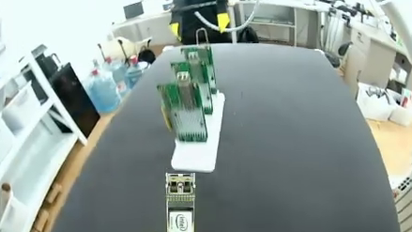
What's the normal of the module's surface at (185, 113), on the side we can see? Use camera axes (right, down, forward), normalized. (-0.11, 0.59, -0.80)
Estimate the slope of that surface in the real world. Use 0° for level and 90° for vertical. 87 degrees
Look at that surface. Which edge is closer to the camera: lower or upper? Upper
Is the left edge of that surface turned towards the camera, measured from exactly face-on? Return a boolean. False
